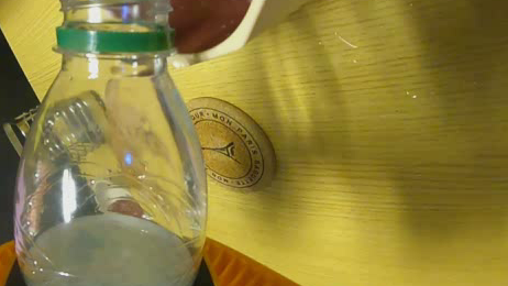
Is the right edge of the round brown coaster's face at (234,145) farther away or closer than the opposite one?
closer
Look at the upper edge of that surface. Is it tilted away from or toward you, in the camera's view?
toward
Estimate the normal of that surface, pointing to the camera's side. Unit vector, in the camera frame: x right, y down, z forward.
[-0.56, 0.48, -0.68]
